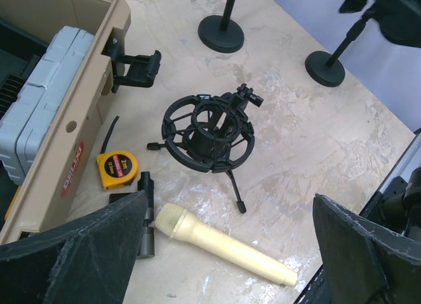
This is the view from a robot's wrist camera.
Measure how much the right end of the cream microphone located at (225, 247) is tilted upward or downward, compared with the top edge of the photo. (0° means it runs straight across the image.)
27° down
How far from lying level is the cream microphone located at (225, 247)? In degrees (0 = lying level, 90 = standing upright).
7°
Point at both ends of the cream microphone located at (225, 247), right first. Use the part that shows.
(296, 282) and (158, 213)
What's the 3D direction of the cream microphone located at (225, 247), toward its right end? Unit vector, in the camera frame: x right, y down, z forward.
x=0.87, y=0.50, z=0.07
